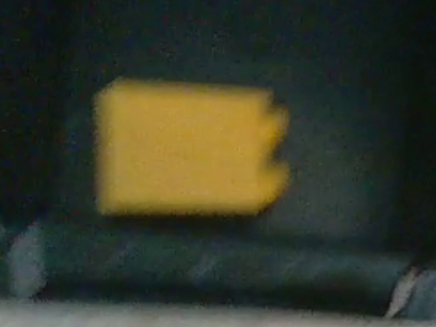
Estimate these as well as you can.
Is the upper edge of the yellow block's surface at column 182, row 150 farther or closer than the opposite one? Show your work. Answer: Normal (right, down, forward): [0.05, -0.17, -0.98]
Result: Farther.
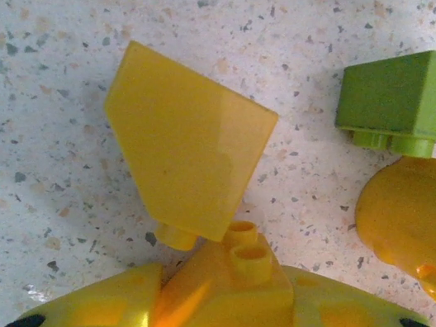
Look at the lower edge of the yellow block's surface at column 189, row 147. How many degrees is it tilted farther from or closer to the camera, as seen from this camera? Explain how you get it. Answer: Normal (right, down, forward): [0.20, 0.16, -0.97]
Result: Farther by 6°.
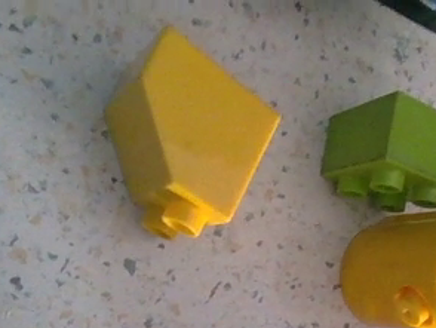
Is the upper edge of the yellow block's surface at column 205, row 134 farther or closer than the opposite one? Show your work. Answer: Normal (right, down, forward): [0.38, -0.17, -0.91]
Result: Farther.
